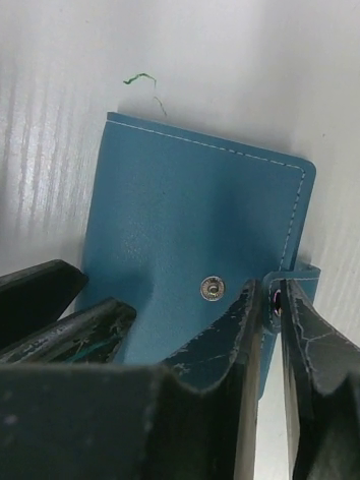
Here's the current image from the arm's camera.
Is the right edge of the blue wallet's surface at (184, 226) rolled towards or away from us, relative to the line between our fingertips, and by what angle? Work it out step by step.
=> Normal (right, down, forward): x=-0.11, y=0.15, z=-0.98
Line between the fingertips: x=0.98, y=0.00, z=-0.21
Result: away by 6°
